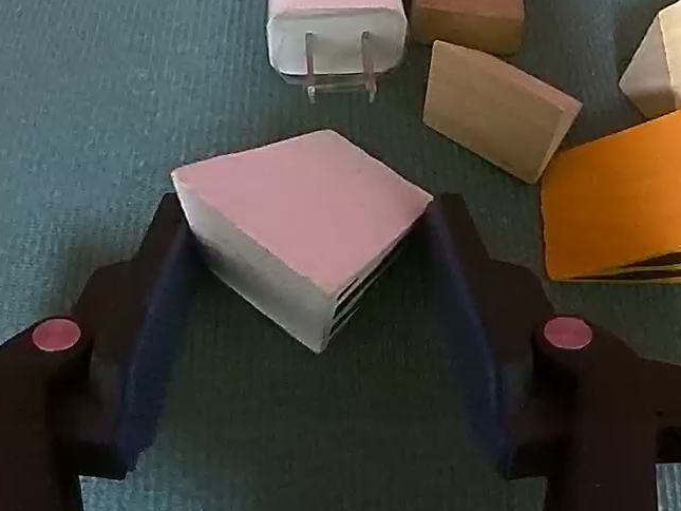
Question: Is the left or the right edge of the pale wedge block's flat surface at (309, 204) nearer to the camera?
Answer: Left

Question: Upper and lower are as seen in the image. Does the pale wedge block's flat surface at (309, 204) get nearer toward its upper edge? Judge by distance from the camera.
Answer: No

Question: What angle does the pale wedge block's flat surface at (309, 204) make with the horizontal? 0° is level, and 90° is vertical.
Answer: 22°

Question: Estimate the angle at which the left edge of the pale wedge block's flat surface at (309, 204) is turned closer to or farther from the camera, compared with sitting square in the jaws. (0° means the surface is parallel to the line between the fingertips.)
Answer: Closer by 13°

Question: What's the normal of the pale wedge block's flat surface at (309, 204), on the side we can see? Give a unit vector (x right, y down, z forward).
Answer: (0.26, -0.63, -0.74)

